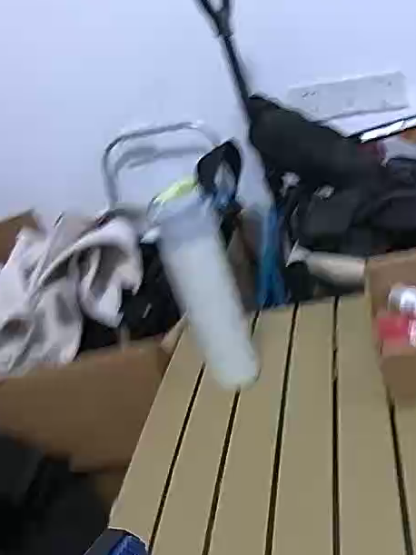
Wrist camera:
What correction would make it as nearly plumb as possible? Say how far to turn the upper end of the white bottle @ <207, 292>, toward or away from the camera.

0°.

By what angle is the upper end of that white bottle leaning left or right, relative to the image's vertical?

19° left.

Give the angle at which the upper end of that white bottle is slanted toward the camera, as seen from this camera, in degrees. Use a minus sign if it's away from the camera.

24

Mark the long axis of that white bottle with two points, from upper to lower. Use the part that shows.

<176, 195> and <241, 388>

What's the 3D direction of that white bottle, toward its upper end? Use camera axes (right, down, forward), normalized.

(-0.30, -0.88, -0.38)

